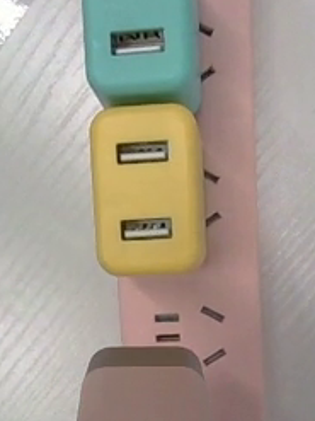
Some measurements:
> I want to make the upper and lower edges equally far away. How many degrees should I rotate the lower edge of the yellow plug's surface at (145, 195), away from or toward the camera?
turn it 4 degrees away from the camera
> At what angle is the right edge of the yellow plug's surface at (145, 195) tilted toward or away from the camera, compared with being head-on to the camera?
5 degrees toward the camera
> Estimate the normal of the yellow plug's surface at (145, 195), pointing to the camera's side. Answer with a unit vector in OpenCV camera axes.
[-0.06, -0.04, -1.00]
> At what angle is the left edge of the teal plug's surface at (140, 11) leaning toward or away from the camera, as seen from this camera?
7 degrees away from the camera
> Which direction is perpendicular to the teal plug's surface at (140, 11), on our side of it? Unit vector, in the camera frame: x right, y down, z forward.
[-0.09, -0.04, -1.00]
